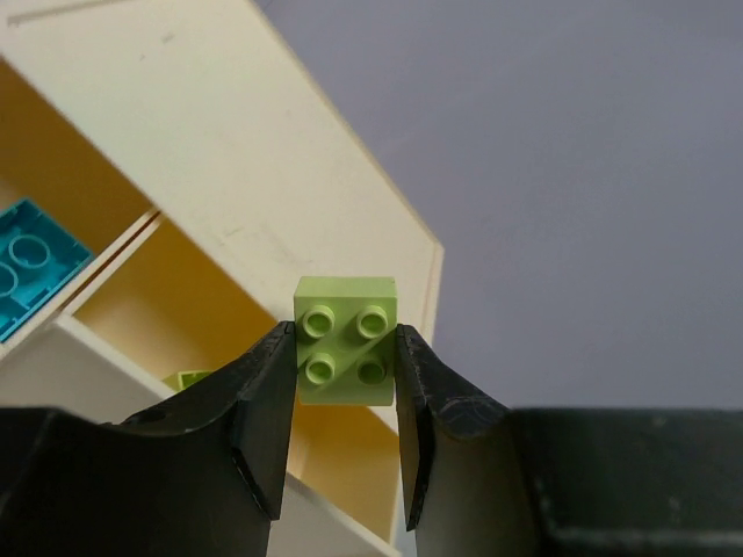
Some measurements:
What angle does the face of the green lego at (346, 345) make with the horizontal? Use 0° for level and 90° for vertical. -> 68°
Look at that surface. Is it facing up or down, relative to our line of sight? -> Down
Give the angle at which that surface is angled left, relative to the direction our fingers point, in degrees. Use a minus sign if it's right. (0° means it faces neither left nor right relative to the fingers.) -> 0
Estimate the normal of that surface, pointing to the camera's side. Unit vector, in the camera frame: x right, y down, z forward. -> (0.01, 0.29, -0.96)
